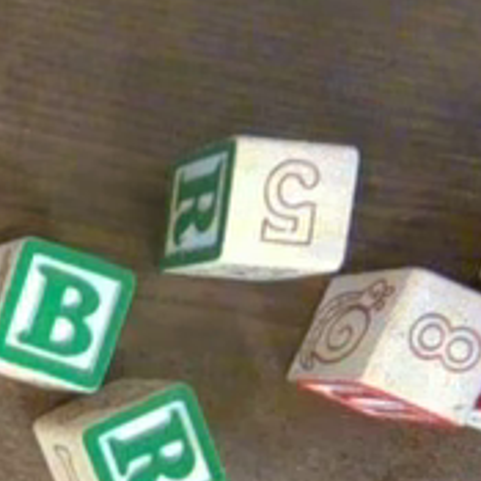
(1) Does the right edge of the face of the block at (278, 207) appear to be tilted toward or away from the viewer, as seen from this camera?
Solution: Away from the viewer
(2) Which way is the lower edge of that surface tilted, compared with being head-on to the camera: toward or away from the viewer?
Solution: Toward the viewer
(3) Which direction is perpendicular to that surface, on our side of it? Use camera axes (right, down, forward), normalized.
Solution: [0.51, -0.11, -0.85]
